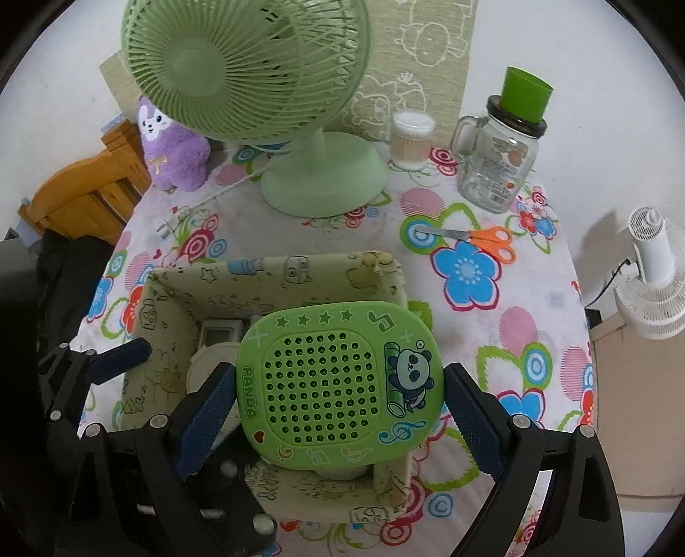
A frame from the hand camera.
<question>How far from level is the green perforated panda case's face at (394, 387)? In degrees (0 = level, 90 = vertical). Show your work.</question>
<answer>Normal (right, down, forward): (0.01, -0.35, -0.94)
Up: (-0.07, -0.47, -0.88)
Result: 9 deg</answer>
